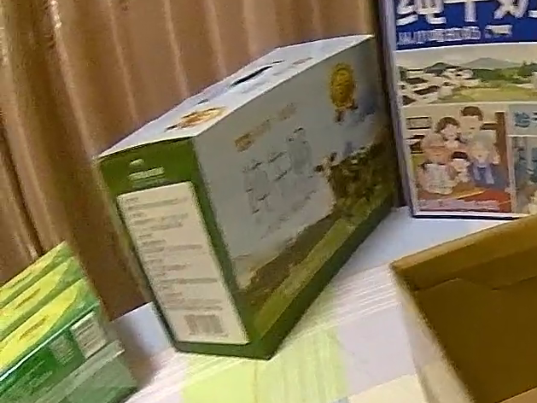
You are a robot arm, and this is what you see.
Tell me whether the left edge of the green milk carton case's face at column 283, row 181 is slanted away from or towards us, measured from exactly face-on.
Towards.
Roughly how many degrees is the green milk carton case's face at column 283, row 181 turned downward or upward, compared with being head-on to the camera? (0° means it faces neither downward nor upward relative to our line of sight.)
Up by 3°.
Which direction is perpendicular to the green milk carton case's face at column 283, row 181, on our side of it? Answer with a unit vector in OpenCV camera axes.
x=0.77, y=-0.02, z=-0.64
